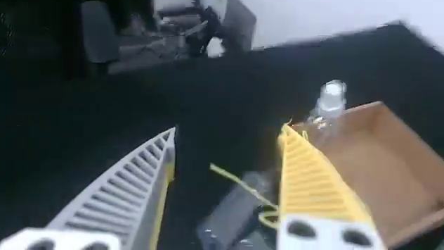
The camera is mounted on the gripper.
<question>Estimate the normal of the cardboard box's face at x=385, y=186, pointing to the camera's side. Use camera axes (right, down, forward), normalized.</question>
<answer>(0.07, -0.62, -0.78)</answer>
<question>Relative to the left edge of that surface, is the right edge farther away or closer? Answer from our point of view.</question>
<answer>farther away</answer>
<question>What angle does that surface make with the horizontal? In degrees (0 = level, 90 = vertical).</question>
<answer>3 deg</answer>
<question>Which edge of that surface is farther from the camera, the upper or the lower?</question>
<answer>upper</answer>
